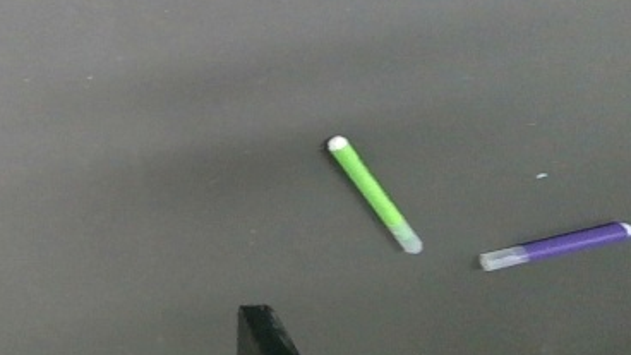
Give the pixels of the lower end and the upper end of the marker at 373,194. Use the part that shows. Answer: 417,253 and 332,138
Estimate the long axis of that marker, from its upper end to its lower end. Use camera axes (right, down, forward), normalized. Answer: x=0.51, y=0.70, z=0.51
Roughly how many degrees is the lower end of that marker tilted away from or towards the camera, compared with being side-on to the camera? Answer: 34 degrees away
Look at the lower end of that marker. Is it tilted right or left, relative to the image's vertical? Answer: Right
